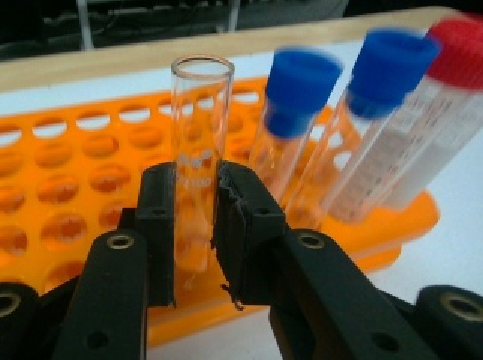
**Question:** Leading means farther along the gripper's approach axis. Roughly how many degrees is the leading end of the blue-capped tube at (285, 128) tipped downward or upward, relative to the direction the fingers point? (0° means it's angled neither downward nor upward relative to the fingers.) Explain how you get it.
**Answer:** Ends: lower (262, 198); upper (310, 50)
Axis, upper to lower (right, down, forward): x=-0.13, y=0.61, z=0.78
Fingers: x=-0.22, y=-0.30, z=0.93
Result: 55° down

